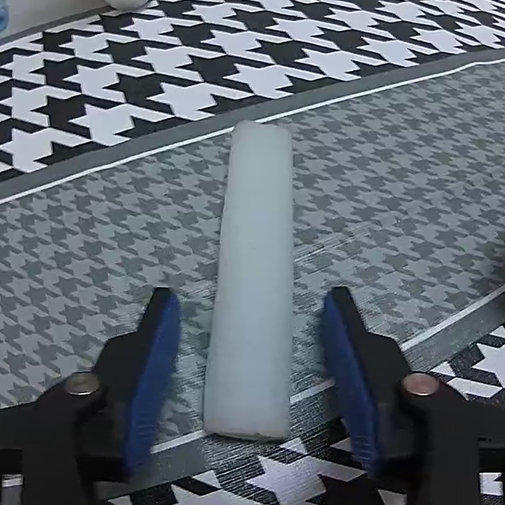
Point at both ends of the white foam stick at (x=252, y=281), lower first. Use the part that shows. (x=246, y=438) and (x=258, y=122)
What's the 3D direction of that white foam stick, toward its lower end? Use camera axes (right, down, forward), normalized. [-0.03, 0.86, -0.50]
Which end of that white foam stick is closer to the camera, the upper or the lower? Lower
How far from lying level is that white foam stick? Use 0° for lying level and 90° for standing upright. 0 degrees
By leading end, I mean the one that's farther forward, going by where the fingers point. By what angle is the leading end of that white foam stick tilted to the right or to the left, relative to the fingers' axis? Right by 3 degrees
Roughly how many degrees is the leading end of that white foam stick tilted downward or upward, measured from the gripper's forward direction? Up by 36 degrees
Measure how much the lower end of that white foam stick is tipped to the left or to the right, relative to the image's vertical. Left by 2 degrees
